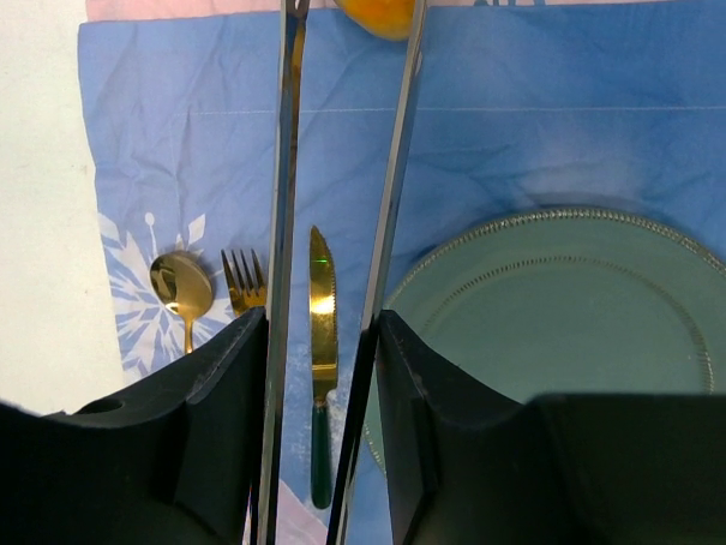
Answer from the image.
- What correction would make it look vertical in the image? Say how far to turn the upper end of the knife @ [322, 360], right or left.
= Turn it 1 degree left
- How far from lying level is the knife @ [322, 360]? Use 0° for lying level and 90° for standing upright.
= 1 degree
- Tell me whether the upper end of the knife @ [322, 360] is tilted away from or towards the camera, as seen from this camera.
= Towards the camera
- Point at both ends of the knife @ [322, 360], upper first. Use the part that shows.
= [325, 226] and [319, 508]
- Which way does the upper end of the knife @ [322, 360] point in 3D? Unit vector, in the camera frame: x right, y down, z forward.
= x=0.04, y=-0.96, z=-0.28
